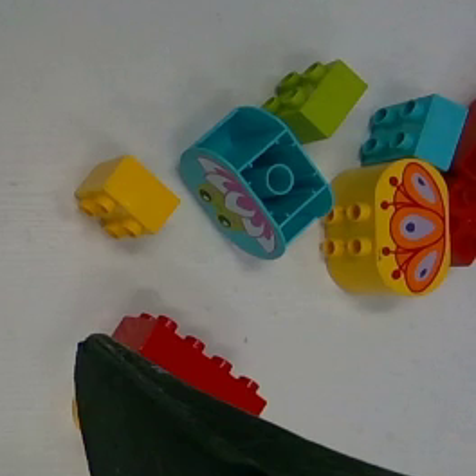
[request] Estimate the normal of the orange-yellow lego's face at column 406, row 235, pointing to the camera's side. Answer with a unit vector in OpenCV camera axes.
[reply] x=0.55, y=-0.03, z=-0.84
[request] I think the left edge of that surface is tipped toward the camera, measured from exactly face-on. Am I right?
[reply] Yes.
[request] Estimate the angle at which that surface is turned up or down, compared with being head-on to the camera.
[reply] Up by 2 deg.
